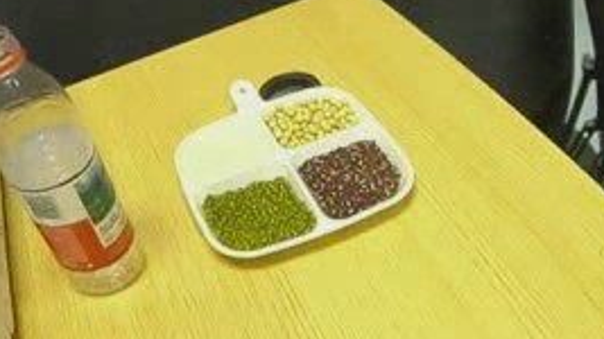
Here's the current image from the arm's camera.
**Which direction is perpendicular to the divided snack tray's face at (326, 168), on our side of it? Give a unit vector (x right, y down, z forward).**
[-0.12, -0.69, -0.71]

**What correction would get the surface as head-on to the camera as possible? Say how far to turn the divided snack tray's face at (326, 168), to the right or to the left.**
turn it to the right by 8°

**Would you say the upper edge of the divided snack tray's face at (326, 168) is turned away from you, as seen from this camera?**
yep

